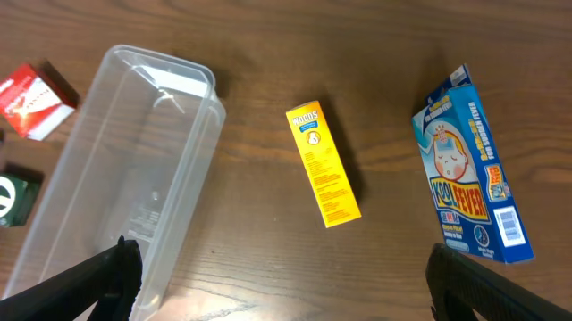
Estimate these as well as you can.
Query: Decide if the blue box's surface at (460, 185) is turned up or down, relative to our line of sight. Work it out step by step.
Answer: Normal (right, down, forward): x=-0.98, y=0.19, z=-0.02
Result: Down
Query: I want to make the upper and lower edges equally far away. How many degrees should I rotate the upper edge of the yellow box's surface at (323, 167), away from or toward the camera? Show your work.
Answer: Normal (right, down, forward): x=-0.11, y=-0.13, z=-0.99
Result: Turn it toward the camera by 6°
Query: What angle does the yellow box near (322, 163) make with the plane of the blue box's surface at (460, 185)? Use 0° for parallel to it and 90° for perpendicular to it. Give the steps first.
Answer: Ends: lower (344, 222); upper (300, 105)
Axis, upper to lower (right, down, forward): x=0.33, y=0.93, z=-0.16
Other normal: x=-0.98, y=0.19, z=-0.02
Result: 8°
